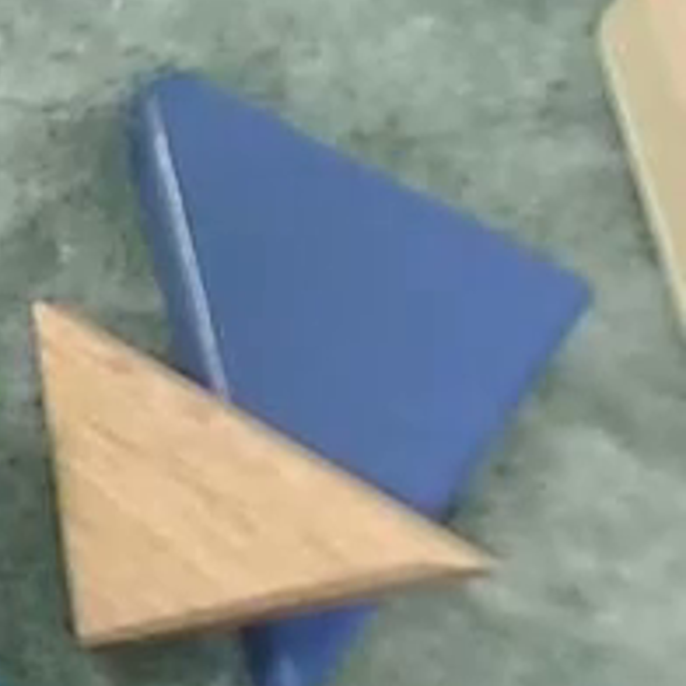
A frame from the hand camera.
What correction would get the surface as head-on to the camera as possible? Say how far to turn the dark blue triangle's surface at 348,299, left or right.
Turn it left by 21°.
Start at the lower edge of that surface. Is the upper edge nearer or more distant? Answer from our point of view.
More distant.
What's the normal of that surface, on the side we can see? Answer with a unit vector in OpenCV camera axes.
(0.34, -0.35, -0.87)
